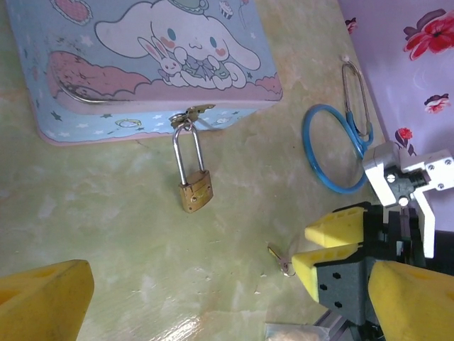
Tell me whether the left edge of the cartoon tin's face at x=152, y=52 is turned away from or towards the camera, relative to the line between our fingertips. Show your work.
Normal (right, down, forward): [0.64, -0.24, -0.73]
Line between the fingertips: [1.00, 0.01, -0.02]
Result: towards
